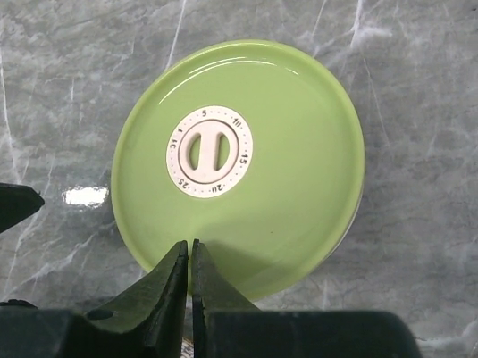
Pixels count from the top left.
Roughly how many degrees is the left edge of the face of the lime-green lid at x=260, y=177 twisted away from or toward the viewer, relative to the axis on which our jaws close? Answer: 18° away
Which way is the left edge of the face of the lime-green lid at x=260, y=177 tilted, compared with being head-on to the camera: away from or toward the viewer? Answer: away
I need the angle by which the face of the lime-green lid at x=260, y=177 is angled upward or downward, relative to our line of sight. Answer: 13° up
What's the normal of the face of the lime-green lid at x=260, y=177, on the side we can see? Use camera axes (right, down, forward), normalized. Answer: [-0.23, -0.22, -0.95]
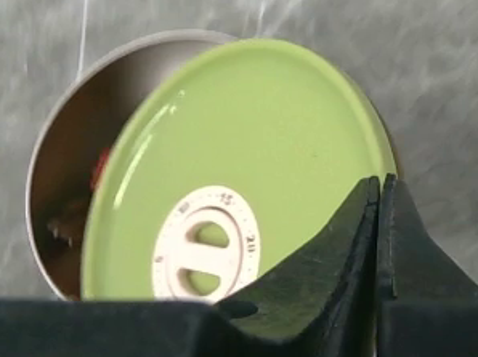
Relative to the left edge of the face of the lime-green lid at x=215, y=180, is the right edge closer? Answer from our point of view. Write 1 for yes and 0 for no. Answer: 1
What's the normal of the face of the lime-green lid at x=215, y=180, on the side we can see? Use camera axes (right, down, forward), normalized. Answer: [-0.68, -0.11, -0.73]
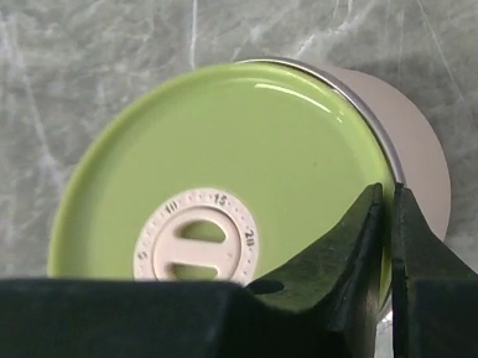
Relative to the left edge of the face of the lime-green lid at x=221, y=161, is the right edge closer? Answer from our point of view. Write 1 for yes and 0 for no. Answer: 1
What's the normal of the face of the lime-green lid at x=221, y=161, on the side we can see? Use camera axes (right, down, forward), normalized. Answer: [-0.50, -0.09, -0.86]
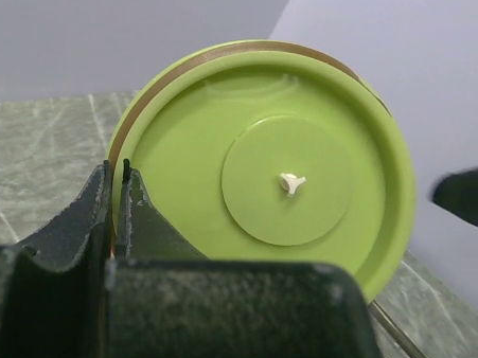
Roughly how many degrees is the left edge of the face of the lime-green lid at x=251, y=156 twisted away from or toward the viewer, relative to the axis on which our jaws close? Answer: 0°
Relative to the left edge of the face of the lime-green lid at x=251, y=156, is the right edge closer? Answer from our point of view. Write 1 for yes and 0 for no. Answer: 0
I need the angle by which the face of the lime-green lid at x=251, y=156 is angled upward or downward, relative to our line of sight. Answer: 6° down
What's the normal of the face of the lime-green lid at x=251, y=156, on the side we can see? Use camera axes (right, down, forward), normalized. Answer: [0.23, 0.16, -0.96]
